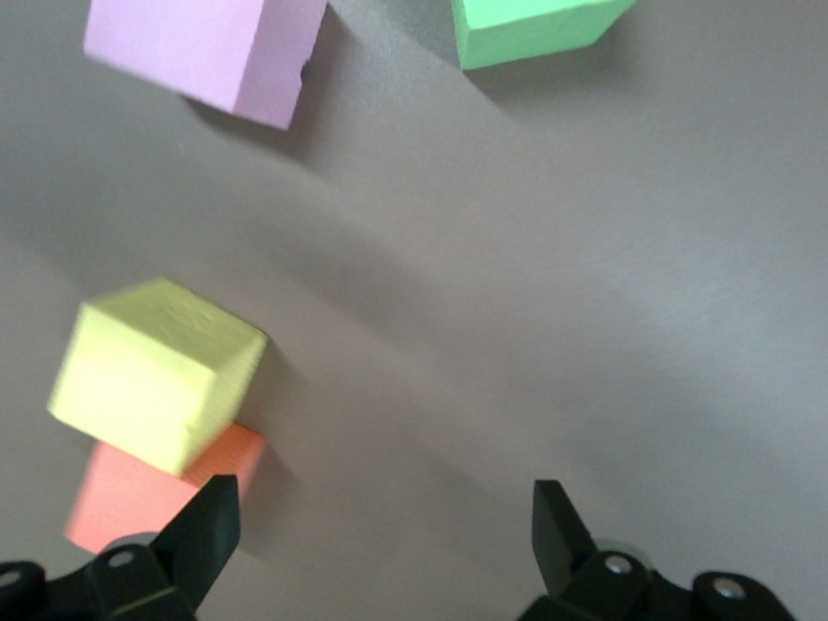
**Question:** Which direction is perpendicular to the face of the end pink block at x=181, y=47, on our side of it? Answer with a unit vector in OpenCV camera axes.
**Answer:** x=-0.11, y=0.23, z=-0.97

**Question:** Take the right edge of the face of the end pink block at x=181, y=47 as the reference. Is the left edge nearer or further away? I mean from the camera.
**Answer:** further away

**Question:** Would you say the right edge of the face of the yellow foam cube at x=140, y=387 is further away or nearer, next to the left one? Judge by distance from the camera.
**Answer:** nearer

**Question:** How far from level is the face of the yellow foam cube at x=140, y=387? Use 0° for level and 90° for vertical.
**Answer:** 1°

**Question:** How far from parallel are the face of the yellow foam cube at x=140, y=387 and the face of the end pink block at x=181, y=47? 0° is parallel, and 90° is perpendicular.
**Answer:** 1°

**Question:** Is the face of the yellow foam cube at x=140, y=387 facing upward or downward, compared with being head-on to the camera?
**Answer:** down

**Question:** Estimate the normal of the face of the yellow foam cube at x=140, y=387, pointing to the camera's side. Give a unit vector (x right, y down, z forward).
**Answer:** x=-0.09, y=0.25, z=-0.96

